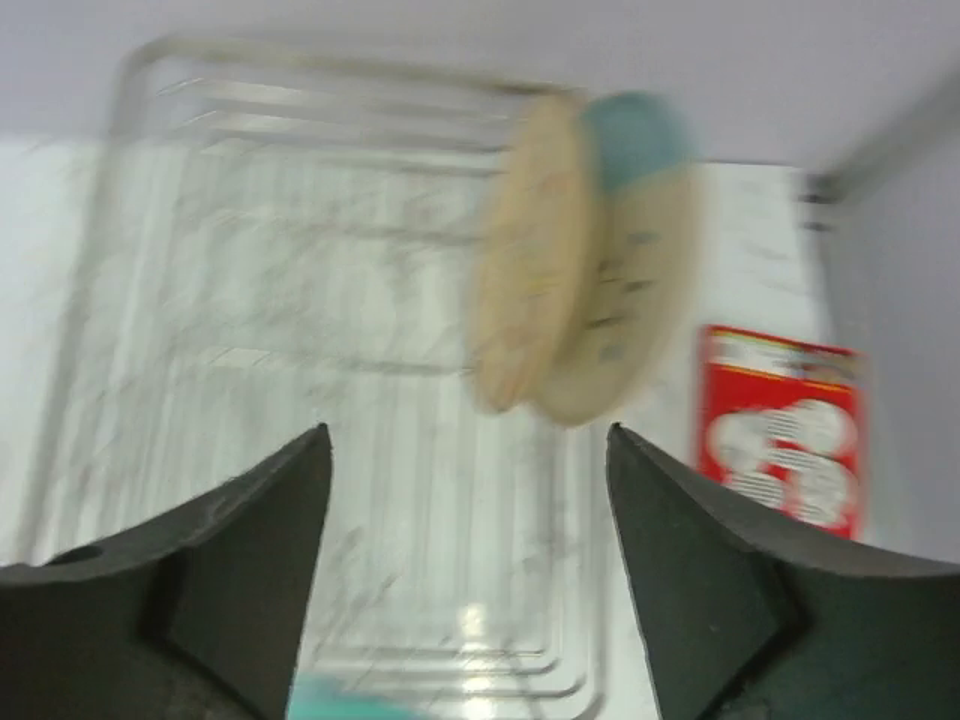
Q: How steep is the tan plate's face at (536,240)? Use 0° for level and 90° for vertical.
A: 76 degrees
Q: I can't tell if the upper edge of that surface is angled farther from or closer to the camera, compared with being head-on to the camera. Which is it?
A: farther from the camera
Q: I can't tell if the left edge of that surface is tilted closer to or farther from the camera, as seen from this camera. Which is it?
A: farther from the camera
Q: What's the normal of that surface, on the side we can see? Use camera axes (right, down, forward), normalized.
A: (-0.93, -0.12, -0.36)
